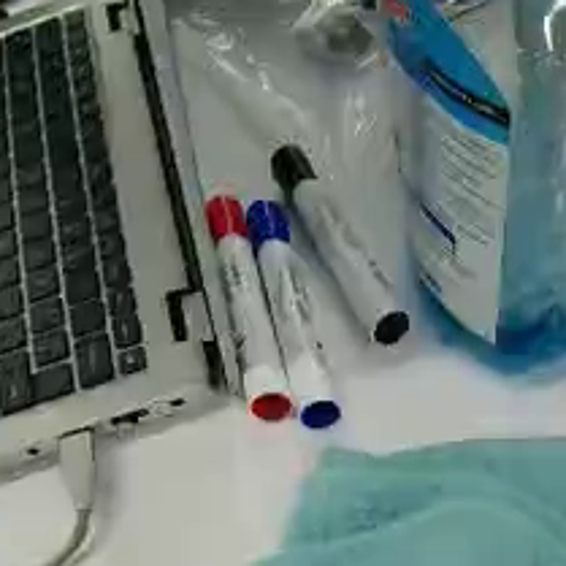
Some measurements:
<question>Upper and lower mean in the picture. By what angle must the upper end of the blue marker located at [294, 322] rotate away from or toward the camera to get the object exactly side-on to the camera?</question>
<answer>turn it toward the camera by 48 degrees</answer>
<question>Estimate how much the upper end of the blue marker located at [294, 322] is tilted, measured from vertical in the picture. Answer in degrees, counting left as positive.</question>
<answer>15</answer>
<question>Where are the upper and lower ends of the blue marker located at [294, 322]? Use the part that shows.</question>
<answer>[262, 200] and [322, 428]</answer>
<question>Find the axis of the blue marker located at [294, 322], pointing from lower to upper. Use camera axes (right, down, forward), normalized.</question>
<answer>x=-0.16, y=-0.63, z=0.76</answer>
